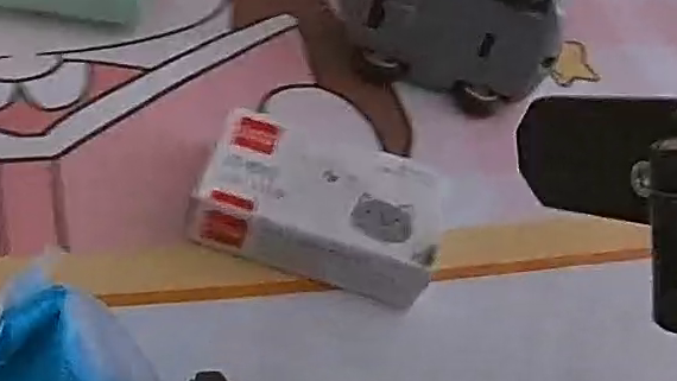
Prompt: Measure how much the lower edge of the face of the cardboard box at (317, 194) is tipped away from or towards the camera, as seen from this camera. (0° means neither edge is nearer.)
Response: 38 degrees towards the camera

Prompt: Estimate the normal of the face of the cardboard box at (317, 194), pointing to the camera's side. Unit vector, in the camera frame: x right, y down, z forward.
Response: [0.24, -0.60, -0.76]

